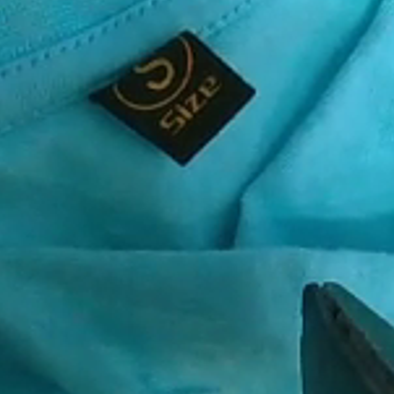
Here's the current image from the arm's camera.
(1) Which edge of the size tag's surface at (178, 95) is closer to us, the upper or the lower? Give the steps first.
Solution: Normal (right, down, forward): (0.32, 0.30, -0.90)
Result: upper
